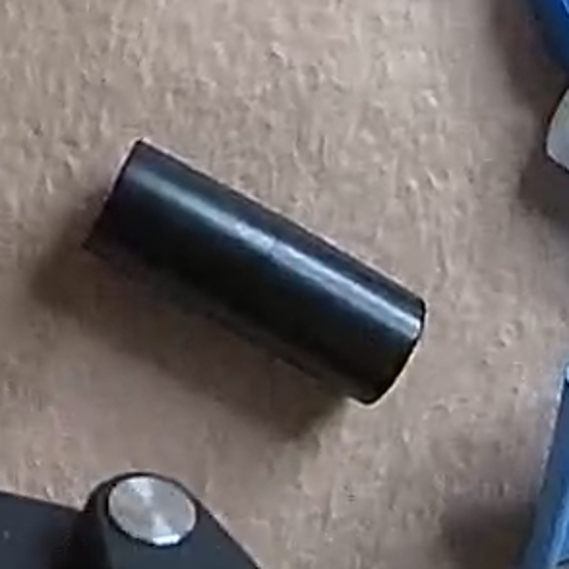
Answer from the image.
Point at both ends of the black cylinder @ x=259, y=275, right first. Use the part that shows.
x=406, y=359 and x=108, y=191
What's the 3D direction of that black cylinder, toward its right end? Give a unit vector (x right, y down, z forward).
(0.85, 0.47, 0.24)
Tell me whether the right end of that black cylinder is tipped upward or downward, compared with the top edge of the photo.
Down
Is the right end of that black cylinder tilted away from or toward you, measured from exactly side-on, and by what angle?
13 deg away
